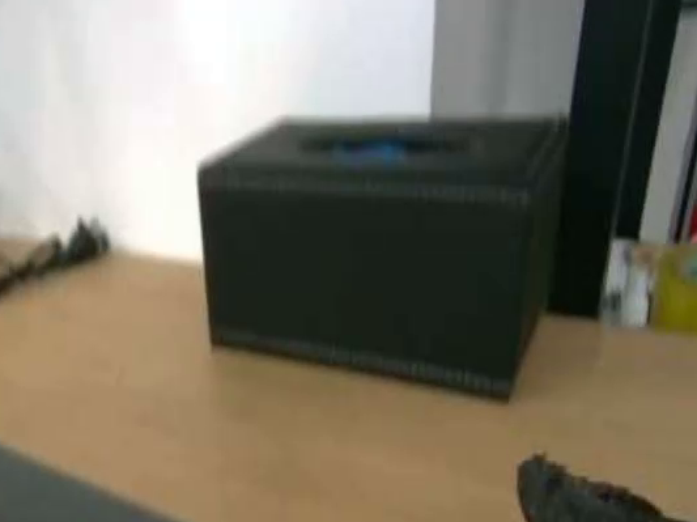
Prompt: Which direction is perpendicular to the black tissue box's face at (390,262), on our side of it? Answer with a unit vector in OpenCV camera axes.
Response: [-0.40, 0.25, -0.88]

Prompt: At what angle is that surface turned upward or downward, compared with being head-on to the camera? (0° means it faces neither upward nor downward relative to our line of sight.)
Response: 16° down.

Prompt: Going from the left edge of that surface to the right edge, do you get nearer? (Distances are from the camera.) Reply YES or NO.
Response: YES

